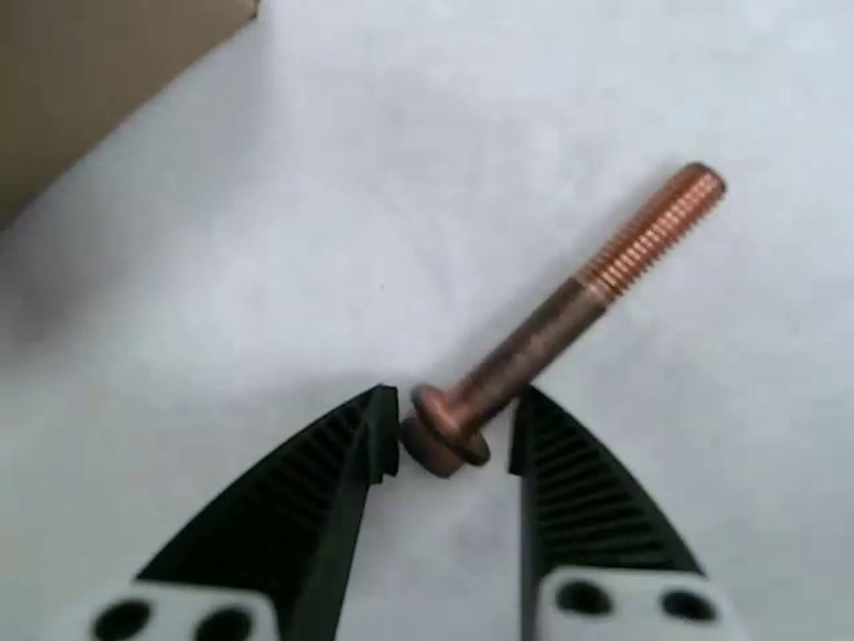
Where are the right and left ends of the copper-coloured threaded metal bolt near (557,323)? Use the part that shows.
(718,173) and (413,458)

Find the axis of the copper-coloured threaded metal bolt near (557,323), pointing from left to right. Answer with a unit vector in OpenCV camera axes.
[0.70, -0.69, -0.19]

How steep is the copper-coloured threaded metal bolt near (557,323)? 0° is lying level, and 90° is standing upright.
3 degrees

